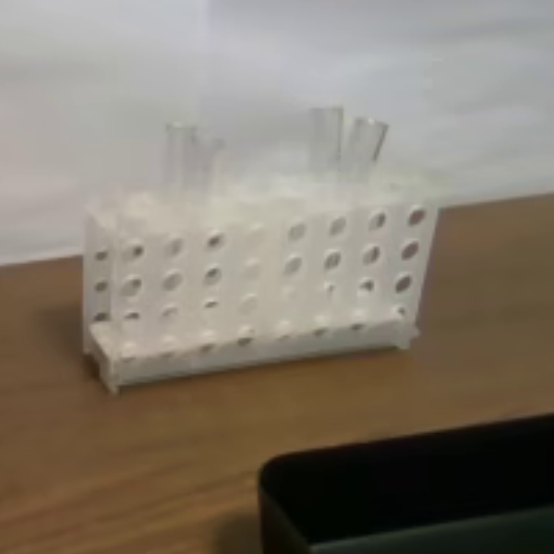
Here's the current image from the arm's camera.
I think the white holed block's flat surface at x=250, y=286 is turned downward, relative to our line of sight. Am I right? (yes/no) yes
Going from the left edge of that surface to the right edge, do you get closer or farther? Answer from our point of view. farther
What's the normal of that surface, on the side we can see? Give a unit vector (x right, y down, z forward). x=0.44, y=0.38, z=-0.82
